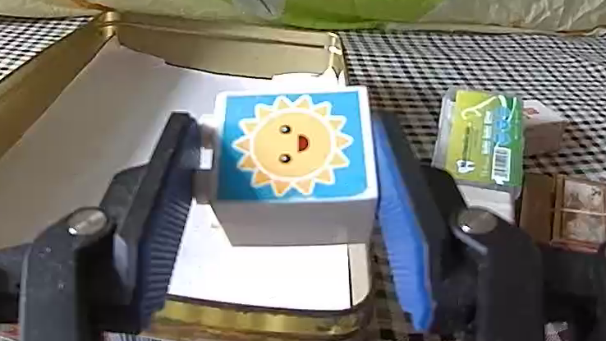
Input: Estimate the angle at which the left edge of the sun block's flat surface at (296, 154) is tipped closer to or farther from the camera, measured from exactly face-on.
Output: farther by 4°
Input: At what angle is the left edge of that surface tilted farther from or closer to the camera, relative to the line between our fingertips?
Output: farther by 6°
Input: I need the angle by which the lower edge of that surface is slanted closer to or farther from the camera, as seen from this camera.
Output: closer by 28°
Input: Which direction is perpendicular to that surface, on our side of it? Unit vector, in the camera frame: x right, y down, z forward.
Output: [-0.05, -0.43, -0.90]
